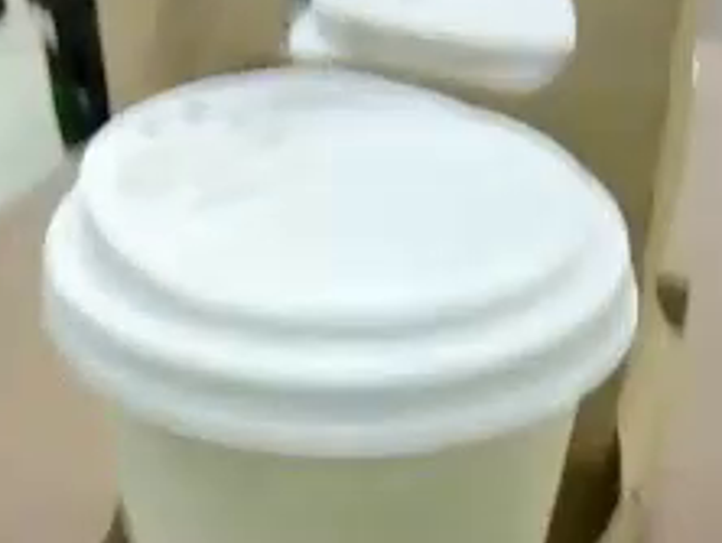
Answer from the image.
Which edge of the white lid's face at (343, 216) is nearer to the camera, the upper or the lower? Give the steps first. Normal (right, down, forward): (0.05, -0.79, -0.61)
Result: Lower.
